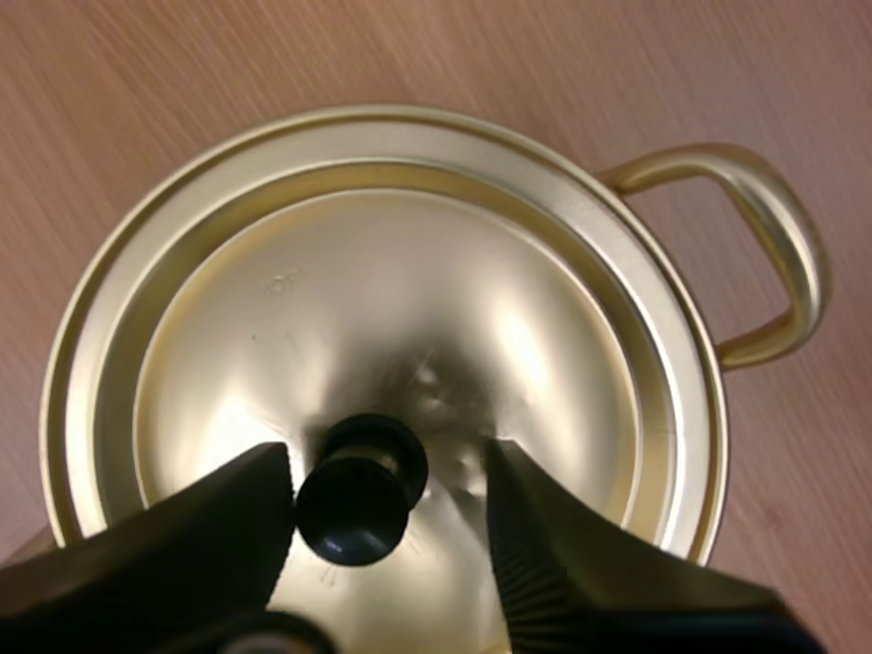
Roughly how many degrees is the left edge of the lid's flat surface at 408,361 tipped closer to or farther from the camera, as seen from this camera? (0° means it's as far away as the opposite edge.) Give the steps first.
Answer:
Normal (right, down, forward): [-0.05, 0.09, -1.00]
Result: farther from the camera by 6°
